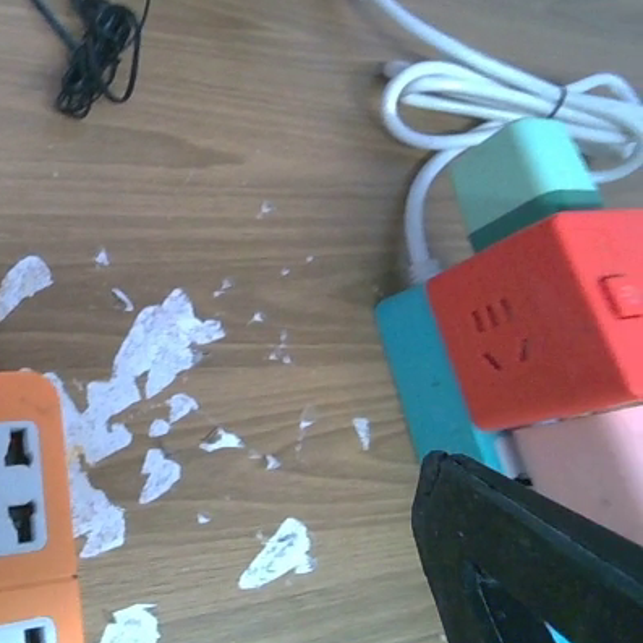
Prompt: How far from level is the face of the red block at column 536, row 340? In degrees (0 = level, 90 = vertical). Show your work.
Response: Normal (right, down, forward): x=-0.81, y=0.09, z=-0.58
Up: x=0.58, y=-0.30, z=-0.76
Result: 87°

